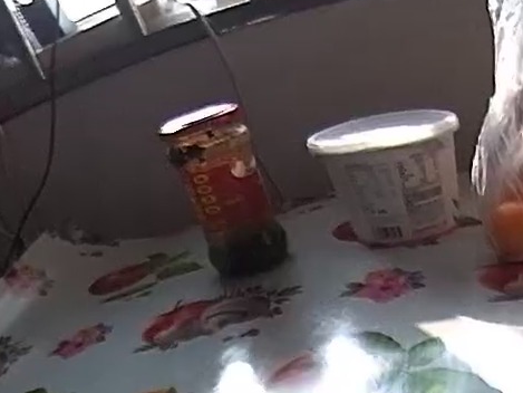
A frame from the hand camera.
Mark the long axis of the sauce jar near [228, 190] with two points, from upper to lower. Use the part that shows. [198, 109] and [256, 273]
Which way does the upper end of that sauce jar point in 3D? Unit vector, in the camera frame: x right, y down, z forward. x=-0.28, y=-0.93, z=-0.25
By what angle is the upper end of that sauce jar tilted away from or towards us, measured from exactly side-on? towards by 13 degrees
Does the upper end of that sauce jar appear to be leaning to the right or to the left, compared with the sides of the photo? left
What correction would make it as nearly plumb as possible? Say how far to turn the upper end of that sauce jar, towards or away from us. turn it away from us by 1 degree
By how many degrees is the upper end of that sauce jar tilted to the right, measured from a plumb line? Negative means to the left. 2
